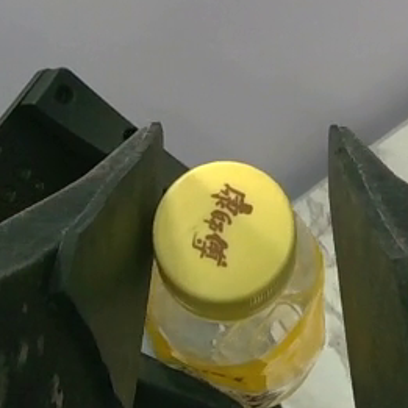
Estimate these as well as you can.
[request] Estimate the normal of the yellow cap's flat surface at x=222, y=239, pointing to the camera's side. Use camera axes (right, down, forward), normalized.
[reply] (-0.06, -0.29, -0.95)
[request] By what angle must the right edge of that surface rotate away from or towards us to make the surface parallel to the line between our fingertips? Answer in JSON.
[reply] {"turn": "towards", "degrees": 4}
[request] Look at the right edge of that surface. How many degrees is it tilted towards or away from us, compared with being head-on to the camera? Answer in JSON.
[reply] {"direction": "towards", "degrees": 2}
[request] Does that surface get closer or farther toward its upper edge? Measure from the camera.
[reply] Farther.
